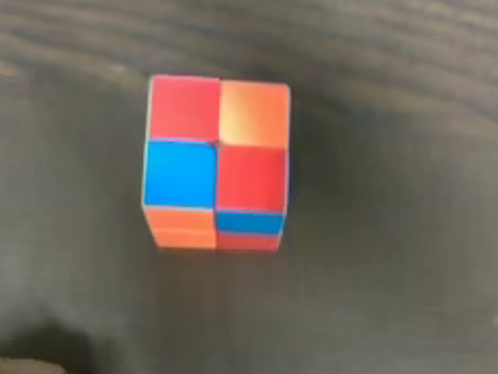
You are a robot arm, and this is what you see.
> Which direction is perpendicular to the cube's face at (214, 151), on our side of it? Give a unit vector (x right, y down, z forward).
x=0.02, y=-0.33, z=-0.94
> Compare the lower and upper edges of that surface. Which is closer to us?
Lower
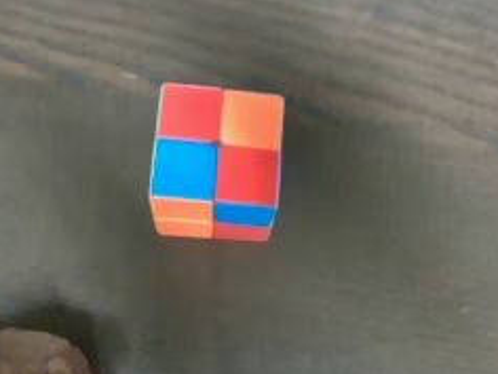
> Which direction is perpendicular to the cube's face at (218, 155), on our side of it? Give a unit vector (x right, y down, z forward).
x=0.06, y=-0.34, z=-0.94
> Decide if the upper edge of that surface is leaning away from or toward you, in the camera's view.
Away
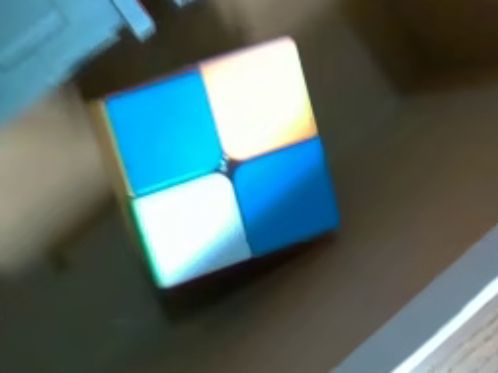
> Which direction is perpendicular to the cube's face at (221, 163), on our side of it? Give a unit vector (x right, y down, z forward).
x=0.32, y=0.12, z=-0.94
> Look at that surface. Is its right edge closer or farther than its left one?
Farther
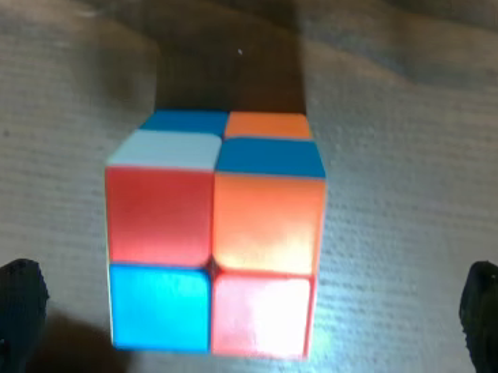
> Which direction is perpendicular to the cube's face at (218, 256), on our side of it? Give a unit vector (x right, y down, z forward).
x=-0.04, y=0.41, z=-0.91
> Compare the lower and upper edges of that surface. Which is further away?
Lower
